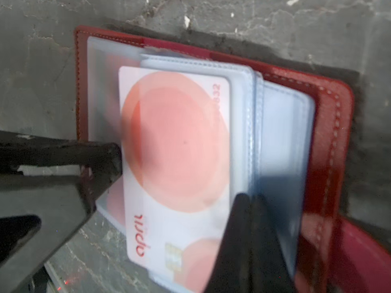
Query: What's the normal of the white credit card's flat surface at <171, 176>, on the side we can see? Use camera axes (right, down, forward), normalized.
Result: x=-0.58, y=0.36, z=-0.73
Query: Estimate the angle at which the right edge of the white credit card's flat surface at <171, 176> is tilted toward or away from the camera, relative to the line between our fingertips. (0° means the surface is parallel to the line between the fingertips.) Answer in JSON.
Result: {"direction": "toward", "degrees": 26}
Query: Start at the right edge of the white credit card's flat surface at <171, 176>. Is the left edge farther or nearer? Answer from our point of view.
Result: farther
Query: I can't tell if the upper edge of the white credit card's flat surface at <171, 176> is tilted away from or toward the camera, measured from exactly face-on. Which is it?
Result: toward
